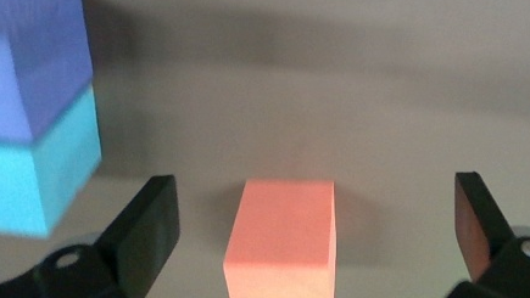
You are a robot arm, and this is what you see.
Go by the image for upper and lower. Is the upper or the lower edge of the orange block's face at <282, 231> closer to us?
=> Lower.
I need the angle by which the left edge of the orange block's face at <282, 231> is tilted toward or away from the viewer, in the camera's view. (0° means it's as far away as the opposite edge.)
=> Away by 4°.
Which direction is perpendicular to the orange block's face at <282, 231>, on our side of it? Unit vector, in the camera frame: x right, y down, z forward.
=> x=-0.06, y=-0.77, z=-0.64
